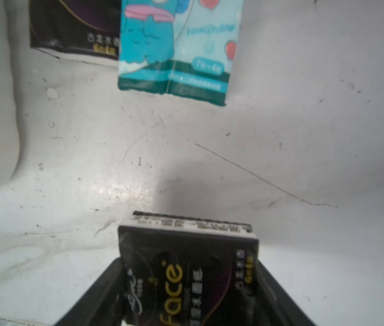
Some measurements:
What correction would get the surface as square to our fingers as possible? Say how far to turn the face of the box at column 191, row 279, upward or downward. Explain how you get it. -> Normal (right, down, forward): x=-0.01, y=0.00, z=-1.00
Fingers: x=-0.02, y=-0.44, z=0.90
Result: Turn it 26° down.
